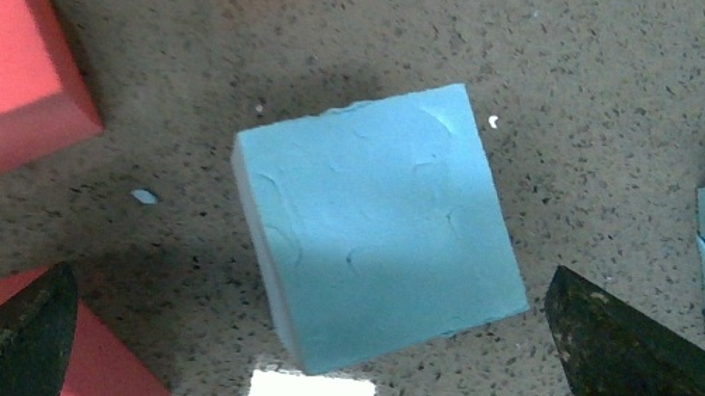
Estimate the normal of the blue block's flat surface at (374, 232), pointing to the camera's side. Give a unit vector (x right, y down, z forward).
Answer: (0.28, -0.10, -0.96)
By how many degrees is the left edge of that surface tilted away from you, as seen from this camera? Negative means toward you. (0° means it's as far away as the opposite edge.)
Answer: -18
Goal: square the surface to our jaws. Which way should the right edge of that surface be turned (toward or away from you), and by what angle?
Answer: Turn it 5° toward me.
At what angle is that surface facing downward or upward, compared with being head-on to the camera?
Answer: 3° upward.
